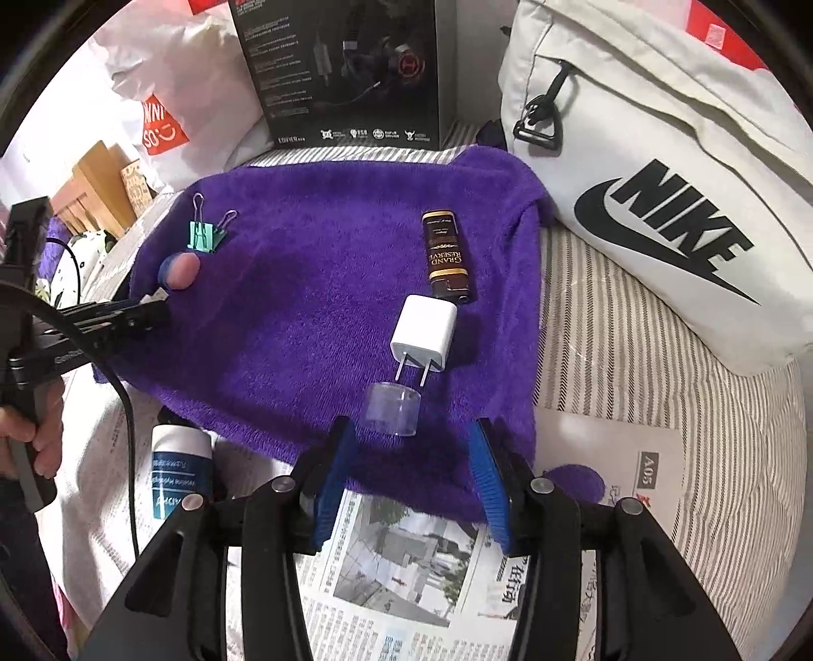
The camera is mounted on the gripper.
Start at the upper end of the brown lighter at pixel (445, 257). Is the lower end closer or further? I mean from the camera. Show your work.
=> Ends: lower (454, 305); upper (435, 210)
Axis, upper to lower (right, down, forward): (0.07, 0.87, -0.49)
Result: closer
